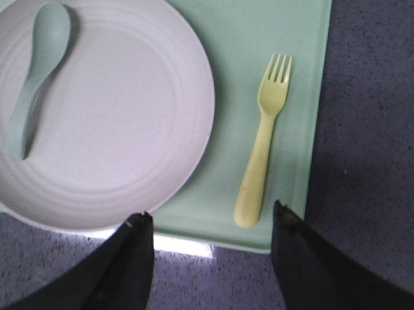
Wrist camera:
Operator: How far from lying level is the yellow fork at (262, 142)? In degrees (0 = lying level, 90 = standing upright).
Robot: 1°.
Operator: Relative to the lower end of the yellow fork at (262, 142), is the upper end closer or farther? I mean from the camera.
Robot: Farther.
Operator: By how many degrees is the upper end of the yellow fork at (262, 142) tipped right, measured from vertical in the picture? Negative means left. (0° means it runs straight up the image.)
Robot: 12
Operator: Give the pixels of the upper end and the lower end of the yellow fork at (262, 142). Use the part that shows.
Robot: (281, 54) and (244, 227)
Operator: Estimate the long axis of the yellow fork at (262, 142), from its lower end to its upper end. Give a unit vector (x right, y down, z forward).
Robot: (0.22, -0.97, 0.08)
